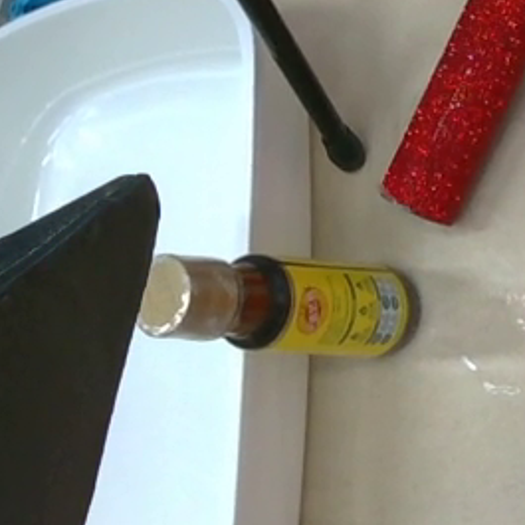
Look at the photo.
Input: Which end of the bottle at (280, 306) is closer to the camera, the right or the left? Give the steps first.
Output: Ends: right (415, 317); left (142, 293)
Axis, left to right (right, down, forward): (0.68, 0.11, 0.73)
Result: Left
